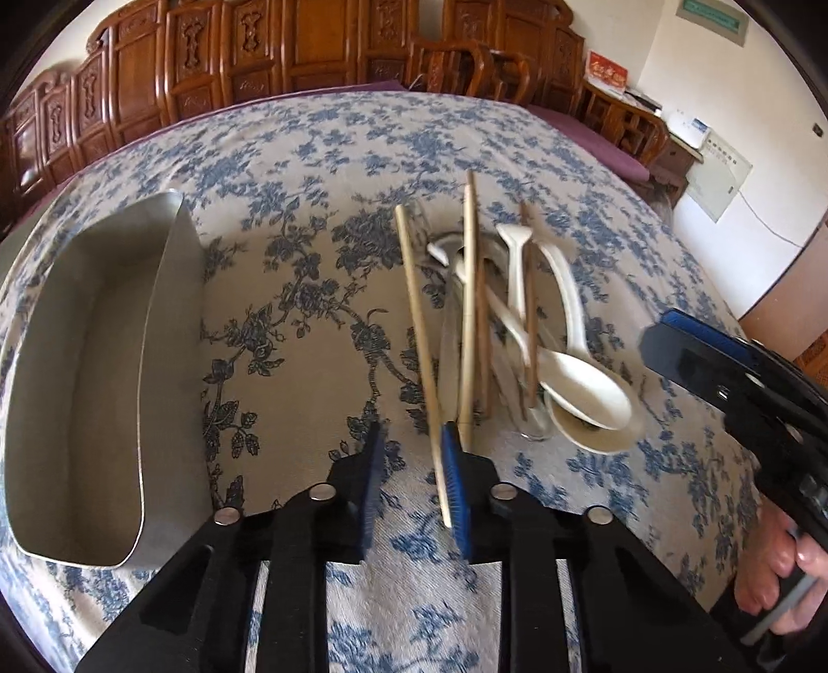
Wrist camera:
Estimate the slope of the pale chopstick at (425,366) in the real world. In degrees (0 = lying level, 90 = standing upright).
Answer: 1°
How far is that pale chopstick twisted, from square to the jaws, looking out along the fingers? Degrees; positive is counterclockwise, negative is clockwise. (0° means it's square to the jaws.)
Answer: 9
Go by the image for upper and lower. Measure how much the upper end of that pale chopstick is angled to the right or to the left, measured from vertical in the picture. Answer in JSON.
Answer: {"direction": "left", "degrees": 9}
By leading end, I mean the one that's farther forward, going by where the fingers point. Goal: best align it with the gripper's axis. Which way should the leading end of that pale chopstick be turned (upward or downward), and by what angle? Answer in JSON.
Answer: {"turn": "down", "degrees": 46}
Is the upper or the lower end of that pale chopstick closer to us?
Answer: lower
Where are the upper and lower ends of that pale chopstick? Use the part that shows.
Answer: (399,205) and (448,527)
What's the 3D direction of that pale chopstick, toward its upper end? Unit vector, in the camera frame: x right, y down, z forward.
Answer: x=-0.12, y=-0.85, z=0.52
